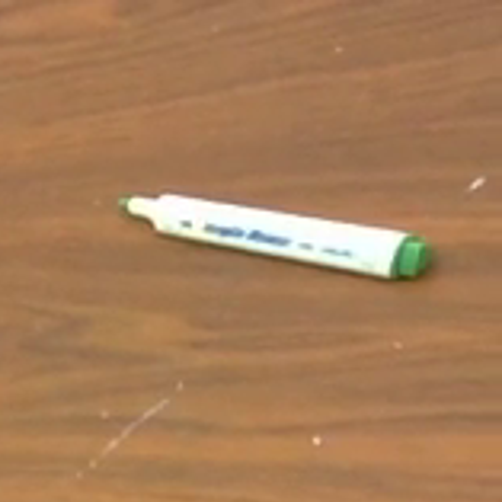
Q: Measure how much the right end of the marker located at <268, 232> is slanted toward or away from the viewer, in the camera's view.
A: 31 degrees toward the viewer
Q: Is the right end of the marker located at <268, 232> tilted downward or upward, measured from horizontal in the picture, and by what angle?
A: 11 degrees downward
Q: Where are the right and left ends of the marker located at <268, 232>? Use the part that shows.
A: <429, 262> and <121, 203>
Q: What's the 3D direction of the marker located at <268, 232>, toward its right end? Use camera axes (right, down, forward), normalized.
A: [0.81, 0.26, -0.52]
